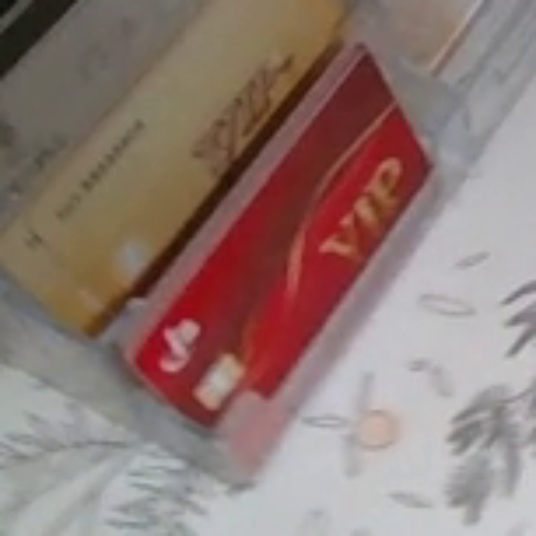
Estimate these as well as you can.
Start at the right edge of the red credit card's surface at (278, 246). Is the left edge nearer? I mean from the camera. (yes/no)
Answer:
Yes
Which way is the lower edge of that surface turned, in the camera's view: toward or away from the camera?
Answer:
Away
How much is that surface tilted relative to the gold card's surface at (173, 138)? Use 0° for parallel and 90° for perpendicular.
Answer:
2°
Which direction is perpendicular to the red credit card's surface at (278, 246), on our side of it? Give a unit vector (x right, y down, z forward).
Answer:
x=0.73, y=0.25, z=-0.64
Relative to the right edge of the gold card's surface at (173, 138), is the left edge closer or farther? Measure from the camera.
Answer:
Closer
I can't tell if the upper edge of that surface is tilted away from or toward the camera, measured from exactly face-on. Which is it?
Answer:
Toward
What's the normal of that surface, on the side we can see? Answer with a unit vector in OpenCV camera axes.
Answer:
x=0.70, y=0.26, z=-0.66
